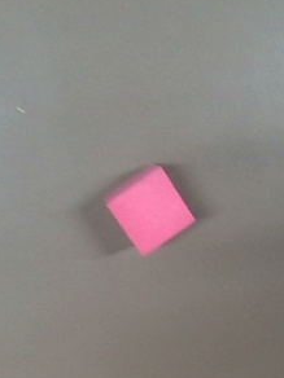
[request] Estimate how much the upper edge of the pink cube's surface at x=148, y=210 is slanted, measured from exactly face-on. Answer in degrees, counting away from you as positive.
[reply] -7
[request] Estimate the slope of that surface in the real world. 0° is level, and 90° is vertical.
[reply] 3°.
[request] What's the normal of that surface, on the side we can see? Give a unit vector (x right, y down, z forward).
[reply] x=0.05, y=0.08, z=-1.00
